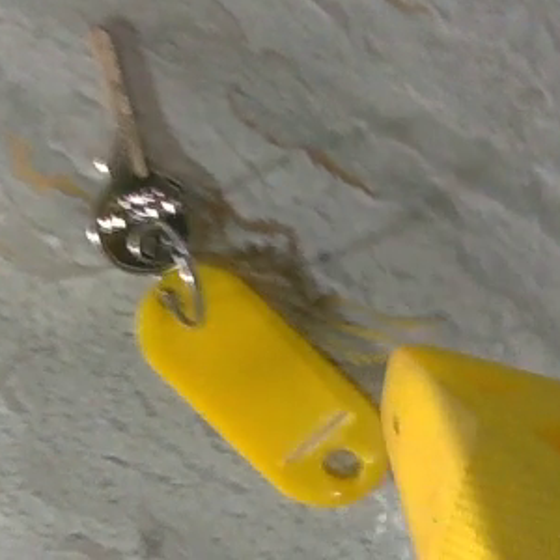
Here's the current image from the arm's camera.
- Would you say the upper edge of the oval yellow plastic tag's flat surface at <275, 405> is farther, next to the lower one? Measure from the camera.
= no
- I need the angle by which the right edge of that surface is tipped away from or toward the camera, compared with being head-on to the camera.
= 5° away from the camera
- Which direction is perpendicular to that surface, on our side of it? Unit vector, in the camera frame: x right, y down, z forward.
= x=0.09, y=0.31, z=-0.95
